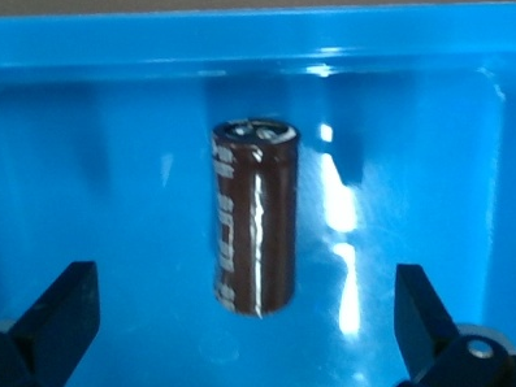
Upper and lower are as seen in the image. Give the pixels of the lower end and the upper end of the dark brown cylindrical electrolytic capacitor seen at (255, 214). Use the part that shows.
(255, 316) and (255, 119)
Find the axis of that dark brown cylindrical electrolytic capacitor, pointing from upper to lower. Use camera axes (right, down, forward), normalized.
x=0.00, y=0.92, z=0.40
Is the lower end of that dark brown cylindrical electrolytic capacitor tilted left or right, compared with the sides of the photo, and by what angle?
0 deg
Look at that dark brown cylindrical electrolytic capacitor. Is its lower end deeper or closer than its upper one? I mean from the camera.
deeper
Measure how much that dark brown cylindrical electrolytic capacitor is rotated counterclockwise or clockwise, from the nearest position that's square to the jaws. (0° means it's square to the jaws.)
clockwise by 2 deg
